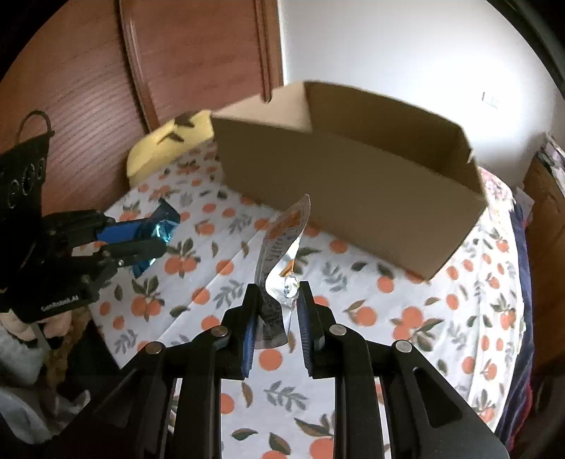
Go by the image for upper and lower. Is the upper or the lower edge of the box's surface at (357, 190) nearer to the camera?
Upper.
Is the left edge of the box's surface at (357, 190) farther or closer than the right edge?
Farther.
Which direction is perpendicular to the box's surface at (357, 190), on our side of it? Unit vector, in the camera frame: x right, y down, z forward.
[-0.55, 0.66, -0.50]
